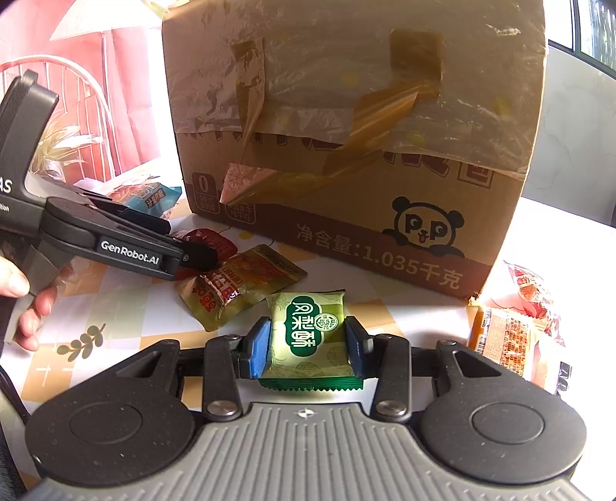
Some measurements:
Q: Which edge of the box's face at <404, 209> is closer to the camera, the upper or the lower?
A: upper
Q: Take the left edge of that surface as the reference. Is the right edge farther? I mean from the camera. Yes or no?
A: no
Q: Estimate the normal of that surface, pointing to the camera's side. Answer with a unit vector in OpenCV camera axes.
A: [-0.49, 0.53, -0.69]
